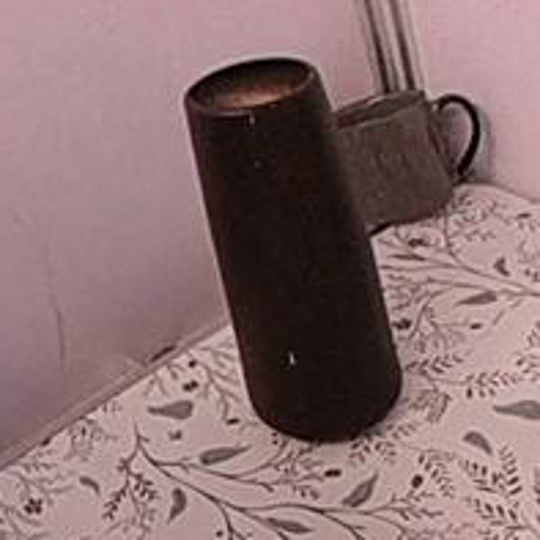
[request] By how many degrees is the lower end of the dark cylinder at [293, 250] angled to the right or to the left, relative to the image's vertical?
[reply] 12° right
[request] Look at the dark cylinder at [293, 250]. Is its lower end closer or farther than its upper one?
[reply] farther
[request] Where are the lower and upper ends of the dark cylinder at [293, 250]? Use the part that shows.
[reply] [327, 441] and [247, 62]
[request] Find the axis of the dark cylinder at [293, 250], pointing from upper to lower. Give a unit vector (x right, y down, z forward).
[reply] [0.18, 0.86, 0.48]
